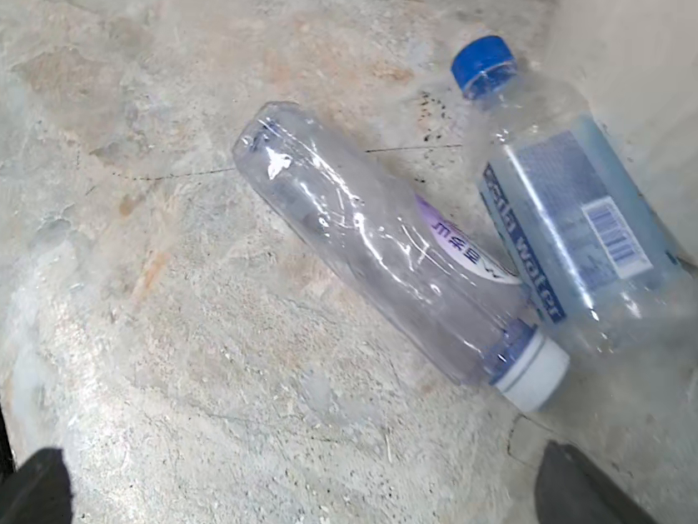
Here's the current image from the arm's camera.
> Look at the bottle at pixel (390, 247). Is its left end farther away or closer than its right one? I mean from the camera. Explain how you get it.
Ends: left (253, 118); right (550, 396)
Axis, right to left (right, down, forward): (-0.72, -0.66, 0.20)
Result: farther away
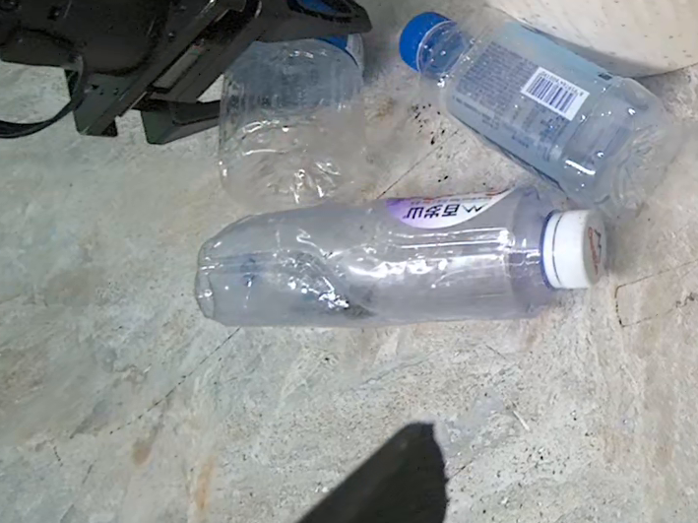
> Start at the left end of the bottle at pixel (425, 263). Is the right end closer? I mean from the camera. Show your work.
Ends: right (605, 250); left (195, 279)
Axis, left to right (right, down, forward): (0.80, -0.01, -0.60)
Result: yes
